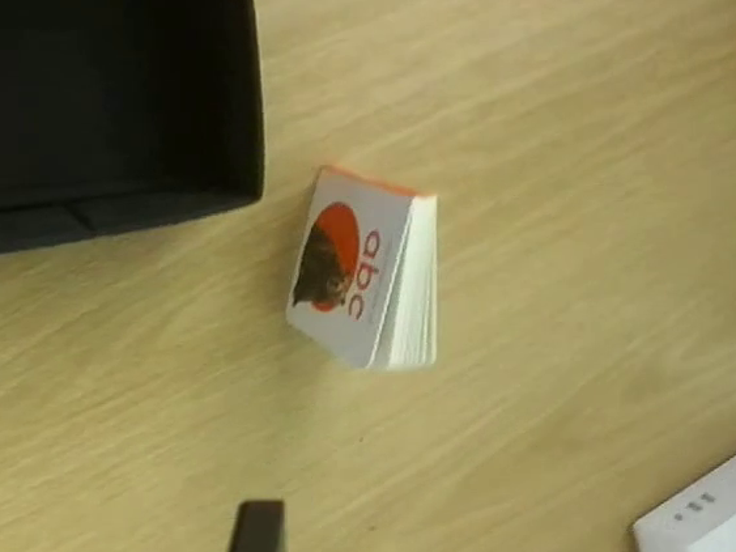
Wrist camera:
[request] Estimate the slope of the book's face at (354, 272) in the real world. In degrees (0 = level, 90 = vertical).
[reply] 88°
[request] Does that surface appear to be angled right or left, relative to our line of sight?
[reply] Left
